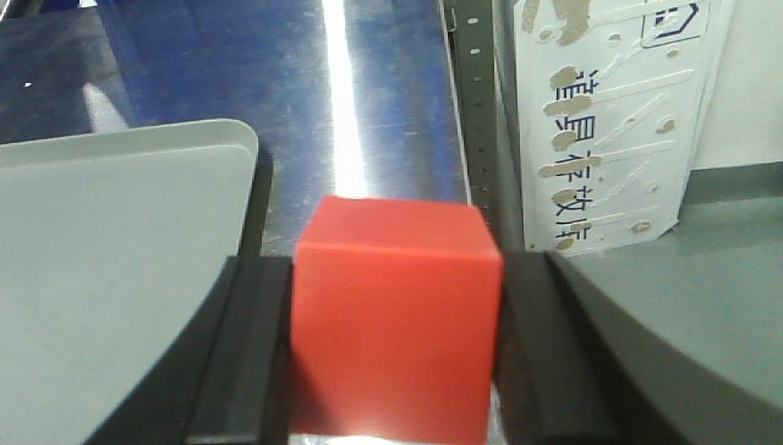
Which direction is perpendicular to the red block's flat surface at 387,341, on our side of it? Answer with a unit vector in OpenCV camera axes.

(0.01, 0.33, -0.94)

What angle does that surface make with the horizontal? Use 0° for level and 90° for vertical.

56°

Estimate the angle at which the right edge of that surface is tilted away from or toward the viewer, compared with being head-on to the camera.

1° away

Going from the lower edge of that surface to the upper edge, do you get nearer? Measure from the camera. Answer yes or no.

yes

